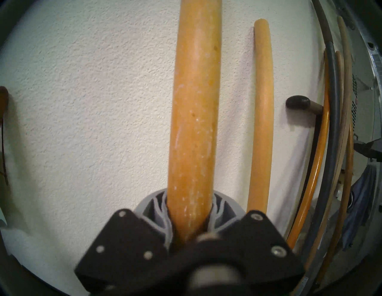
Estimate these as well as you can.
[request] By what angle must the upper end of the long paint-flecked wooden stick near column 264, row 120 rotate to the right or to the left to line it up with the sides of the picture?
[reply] turn it to the left by 1°
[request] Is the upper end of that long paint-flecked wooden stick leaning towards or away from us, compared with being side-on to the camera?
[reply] away from us
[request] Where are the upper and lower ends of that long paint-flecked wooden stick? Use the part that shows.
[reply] column 260, row 19 and column 256, row 213
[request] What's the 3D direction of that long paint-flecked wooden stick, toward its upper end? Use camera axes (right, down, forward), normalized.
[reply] (0.11, -0.99, 0.08)
